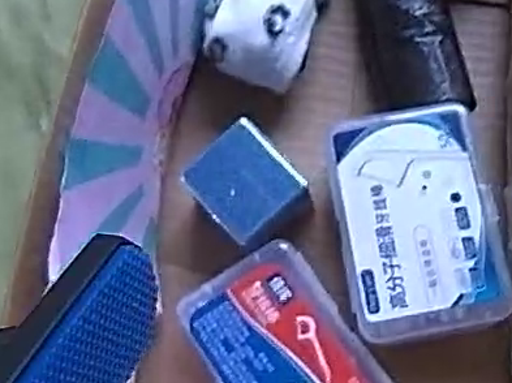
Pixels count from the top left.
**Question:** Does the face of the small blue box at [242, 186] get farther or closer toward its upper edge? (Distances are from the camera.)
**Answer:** farther

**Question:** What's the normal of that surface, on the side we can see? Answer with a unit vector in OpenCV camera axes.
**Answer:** x=-0.13, y=-0.19, z=-0.97

